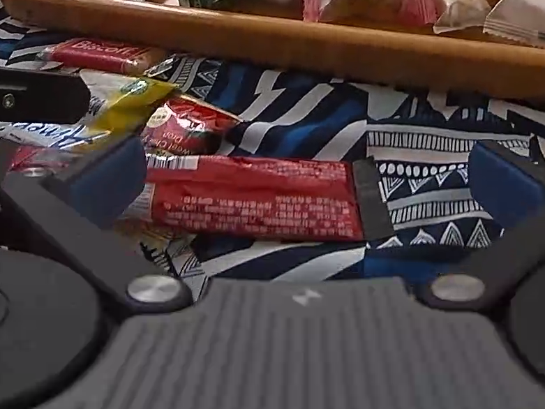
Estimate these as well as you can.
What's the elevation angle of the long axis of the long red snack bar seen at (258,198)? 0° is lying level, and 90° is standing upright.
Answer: 11 degrees
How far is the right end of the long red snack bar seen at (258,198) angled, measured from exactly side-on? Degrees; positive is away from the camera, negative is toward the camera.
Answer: -1
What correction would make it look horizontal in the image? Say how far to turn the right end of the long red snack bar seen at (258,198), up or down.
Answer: turn it up by 2 degrees
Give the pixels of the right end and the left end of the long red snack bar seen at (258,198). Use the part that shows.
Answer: (393,199) and (124,189)
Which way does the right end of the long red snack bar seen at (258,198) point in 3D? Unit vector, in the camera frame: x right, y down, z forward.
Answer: [1.00, 0.03, 0.01]
